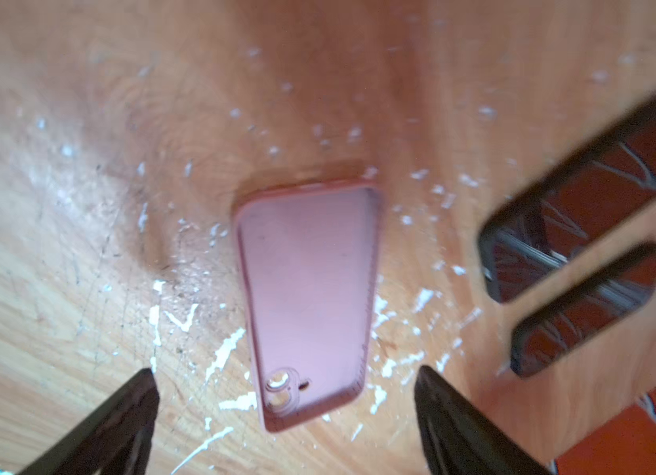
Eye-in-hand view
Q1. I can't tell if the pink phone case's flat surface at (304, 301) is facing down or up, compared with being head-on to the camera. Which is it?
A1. down

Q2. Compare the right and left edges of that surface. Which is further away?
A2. the right edge

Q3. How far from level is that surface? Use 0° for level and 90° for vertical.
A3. 0 deg

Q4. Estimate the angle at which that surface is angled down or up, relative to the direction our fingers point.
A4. 2 deg up

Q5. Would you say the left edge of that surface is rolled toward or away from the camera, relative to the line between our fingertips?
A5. toward the camera

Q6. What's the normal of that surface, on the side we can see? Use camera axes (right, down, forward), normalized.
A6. x=0.43, y=0.43, z=-0.79

